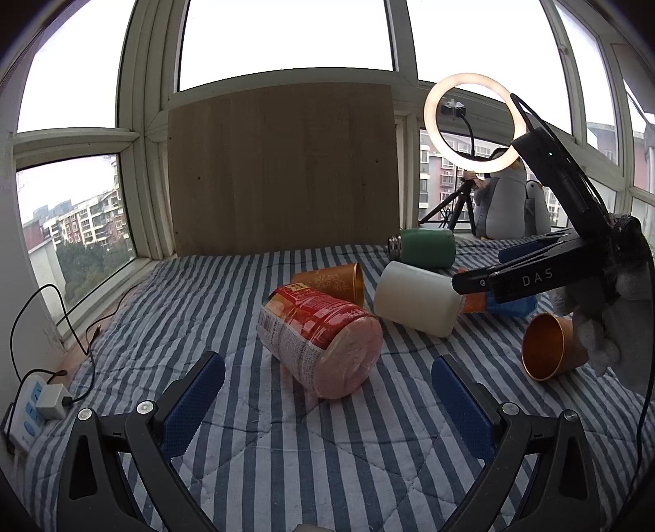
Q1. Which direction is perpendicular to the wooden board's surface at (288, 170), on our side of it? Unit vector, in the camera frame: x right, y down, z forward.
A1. (0.07, 0.28, -0.96)

